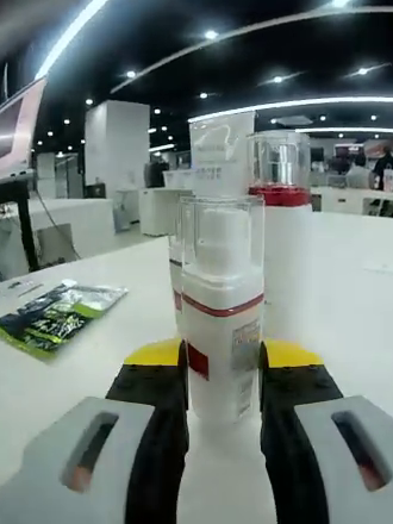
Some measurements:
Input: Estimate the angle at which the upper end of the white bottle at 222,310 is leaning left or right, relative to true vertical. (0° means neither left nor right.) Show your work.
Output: Ends: upper 223,196; lower 221,423
Axis, lower to upper (right, down, forward): [-0.01, -0.97, -0.23]
Up: [-0.05, -0.94, -0.34]
Result: Right by 2 deg.
